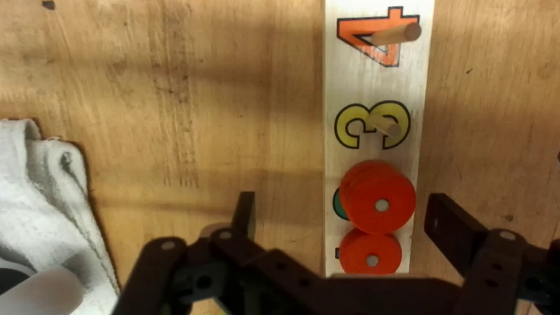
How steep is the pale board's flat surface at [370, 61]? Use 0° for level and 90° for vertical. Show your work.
Normal (right, down, forward): (-0.01, 0.27, -0.96)
Up: (0.01, 0.30, -0.95)
Result: 2°
